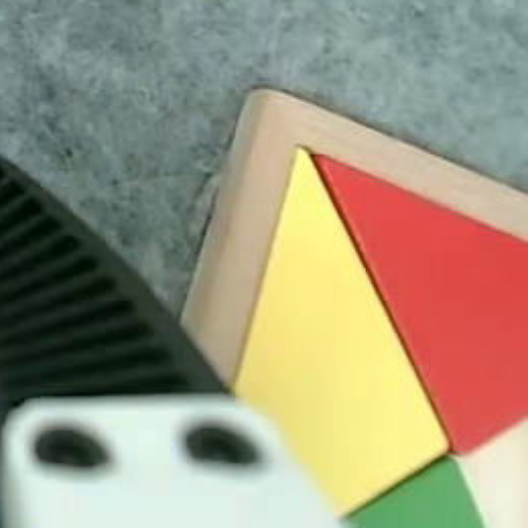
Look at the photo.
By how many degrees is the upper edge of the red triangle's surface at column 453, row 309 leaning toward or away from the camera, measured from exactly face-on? Toward the camera by 2°
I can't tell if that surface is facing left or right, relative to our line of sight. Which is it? Right
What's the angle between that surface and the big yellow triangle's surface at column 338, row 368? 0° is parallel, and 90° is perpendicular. 0°
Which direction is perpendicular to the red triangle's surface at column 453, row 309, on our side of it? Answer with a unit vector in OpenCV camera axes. (0.53, 0.00, -0.85)
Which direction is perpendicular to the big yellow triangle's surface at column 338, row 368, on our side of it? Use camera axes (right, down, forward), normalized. (0.53, 0.00, -0.84)
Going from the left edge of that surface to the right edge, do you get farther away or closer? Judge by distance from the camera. Farther away
